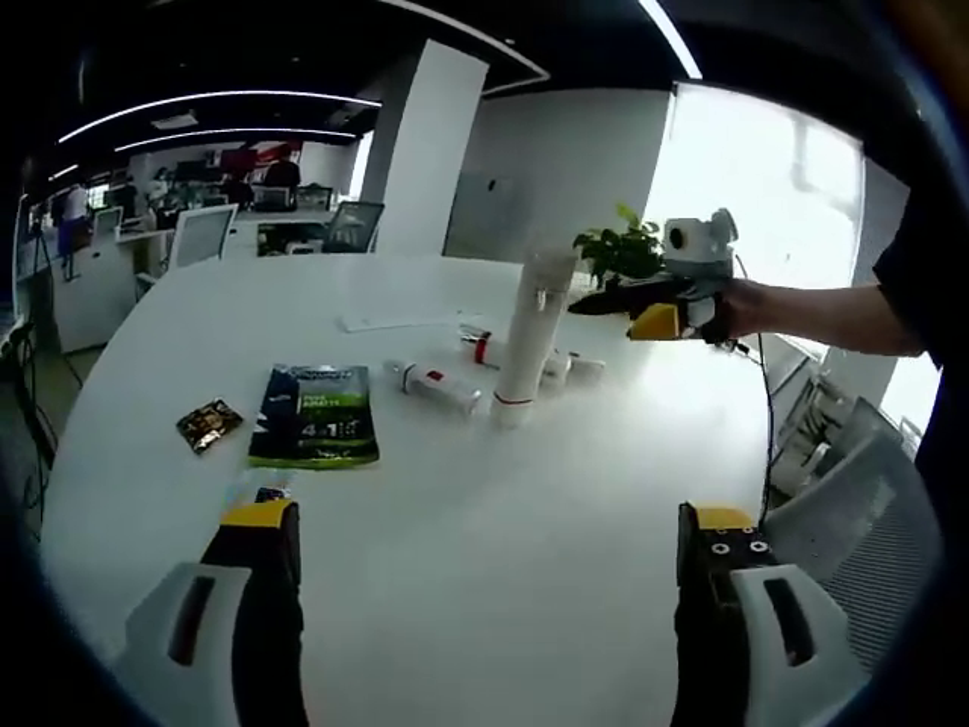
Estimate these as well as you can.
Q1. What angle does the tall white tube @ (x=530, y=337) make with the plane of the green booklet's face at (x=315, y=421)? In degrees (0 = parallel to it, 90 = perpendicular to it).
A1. 87 degrees

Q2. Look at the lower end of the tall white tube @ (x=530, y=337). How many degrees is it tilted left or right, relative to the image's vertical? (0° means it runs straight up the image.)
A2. Left by 14 degrees

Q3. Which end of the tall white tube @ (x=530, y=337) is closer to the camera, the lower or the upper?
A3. The upper end

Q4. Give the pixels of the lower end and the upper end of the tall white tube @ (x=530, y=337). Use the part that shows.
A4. (x=507, y=427) and (x=551, y=247)

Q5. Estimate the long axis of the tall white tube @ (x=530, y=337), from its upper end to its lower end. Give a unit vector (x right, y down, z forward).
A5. (-0.17, 0.89, 0.43)

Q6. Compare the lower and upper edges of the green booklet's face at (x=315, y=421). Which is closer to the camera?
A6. The lower edge

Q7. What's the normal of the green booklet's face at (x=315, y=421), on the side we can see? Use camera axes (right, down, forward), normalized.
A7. (0.21, -0.87, -0.45)

